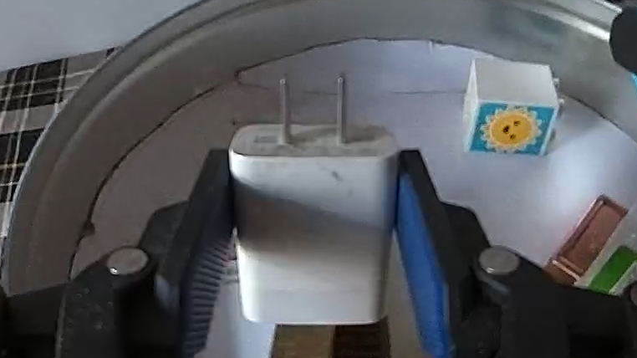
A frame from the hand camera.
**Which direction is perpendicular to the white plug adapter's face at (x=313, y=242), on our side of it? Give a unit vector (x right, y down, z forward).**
[-0.01, 0.50, -0.87]

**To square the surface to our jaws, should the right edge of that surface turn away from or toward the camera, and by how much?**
Turn it away from the camera by 2°

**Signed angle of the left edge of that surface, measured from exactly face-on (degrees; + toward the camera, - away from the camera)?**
-1

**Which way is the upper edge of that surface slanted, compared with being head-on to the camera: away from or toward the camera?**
Toward

